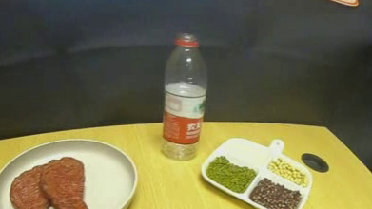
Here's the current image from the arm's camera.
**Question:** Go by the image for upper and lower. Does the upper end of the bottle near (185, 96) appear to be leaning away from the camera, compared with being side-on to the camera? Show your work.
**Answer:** Ends: upper (186, 33); lower (179, 159)
Axis, lower to upper (right, down, forward): (0.09, -0.97, -0.22)
Result: No

